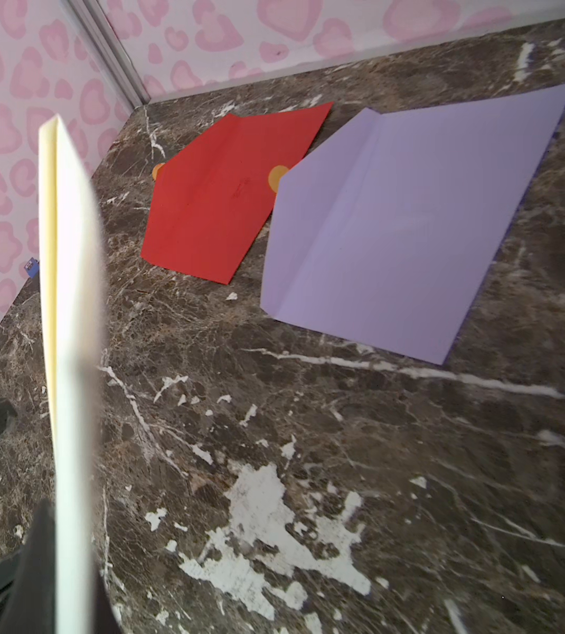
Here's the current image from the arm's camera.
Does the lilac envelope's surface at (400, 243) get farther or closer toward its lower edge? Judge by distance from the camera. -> Closer.
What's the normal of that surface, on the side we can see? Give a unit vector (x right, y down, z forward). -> (-0.23, -0.46, -0.86)
